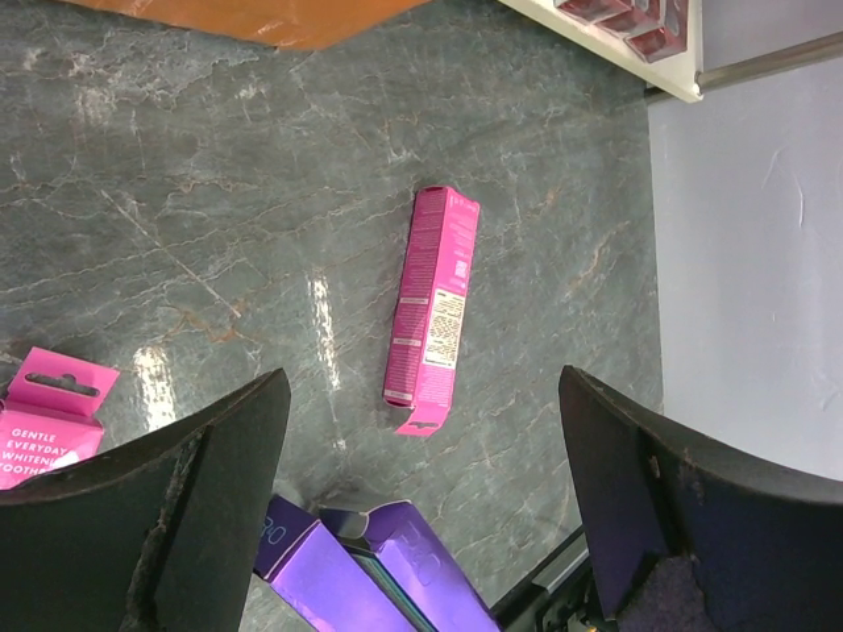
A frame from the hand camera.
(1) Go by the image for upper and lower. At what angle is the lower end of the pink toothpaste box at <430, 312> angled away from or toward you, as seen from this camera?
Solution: Toward me by 7 deg
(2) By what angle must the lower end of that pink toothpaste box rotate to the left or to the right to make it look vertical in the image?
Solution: Turn it to the right by 10 deg
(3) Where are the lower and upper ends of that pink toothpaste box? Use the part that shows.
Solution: <409, 435> and <451, 188>
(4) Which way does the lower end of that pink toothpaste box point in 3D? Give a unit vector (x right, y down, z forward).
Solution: [-0.17, 0.98, -0.11]
